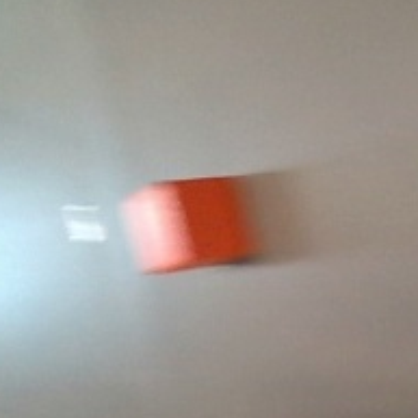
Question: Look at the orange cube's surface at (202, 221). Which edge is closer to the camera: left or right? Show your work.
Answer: Normal (right, down, forward): [0.40, -0.14, -0.91]
Result: Left

